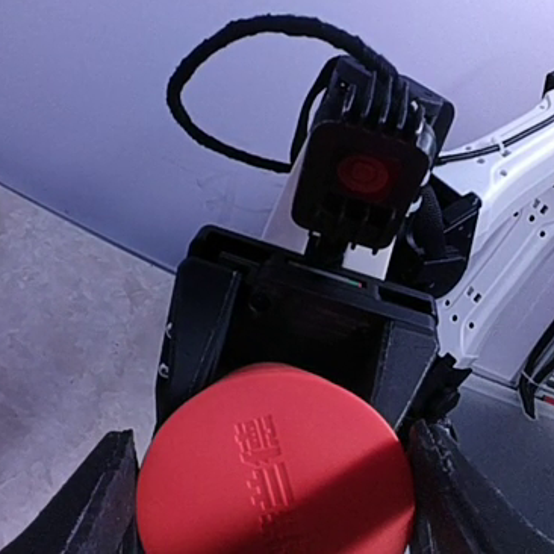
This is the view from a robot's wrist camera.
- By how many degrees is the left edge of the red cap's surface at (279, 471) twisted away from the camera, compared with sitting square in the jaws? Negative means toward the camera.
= -1
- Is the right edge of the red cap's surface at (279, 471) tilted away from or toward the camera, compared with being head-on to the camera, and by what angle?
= 1° away from the camera.
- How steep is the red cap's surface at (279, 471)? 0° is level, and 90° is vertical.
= 41°.
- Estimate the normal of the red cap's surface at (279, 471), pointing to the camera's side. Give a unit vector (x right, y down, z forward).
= x=0.01, y=-0.34, z=-0.94
